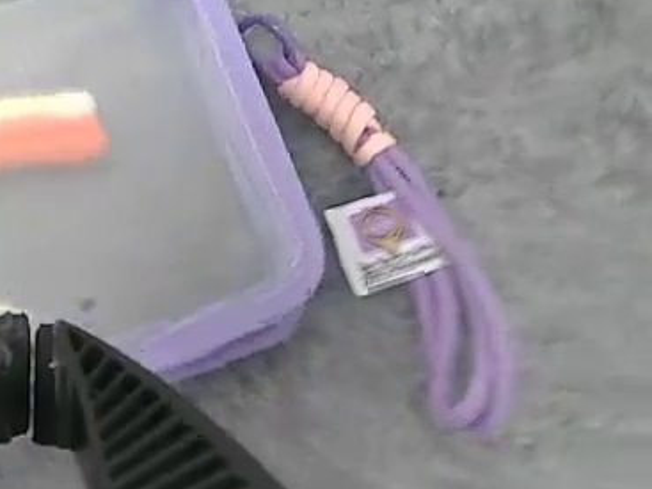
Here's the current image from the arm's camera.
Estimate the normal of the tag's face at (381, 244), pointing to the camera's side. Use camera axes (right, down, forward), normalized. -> x=0.29, y=-0.37, z=-0.88
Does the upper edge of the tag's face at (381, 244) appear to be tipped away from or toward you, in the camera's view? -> Away
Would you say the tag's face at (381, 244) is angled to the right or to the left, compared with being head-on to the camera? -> Right
